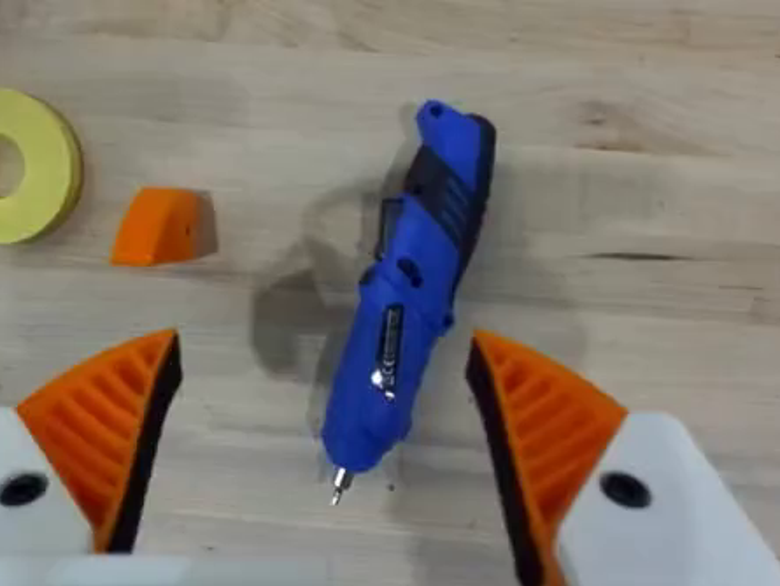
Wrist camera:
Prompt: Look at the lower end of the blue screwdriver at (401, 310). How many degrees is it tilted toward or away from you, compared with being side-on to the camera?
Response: away by 3 degrees

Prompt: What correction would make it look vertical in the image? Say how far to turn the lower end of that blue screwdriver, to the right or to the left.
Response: turn it right by 19 degrees

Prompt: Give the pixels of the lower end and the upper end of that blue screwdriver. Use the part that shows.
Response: (333, 504) and (471, 111)

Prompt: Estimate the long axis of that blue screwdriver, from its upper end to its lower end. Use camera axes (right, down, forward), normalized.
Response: [-0.33, 0.94, 0.03]

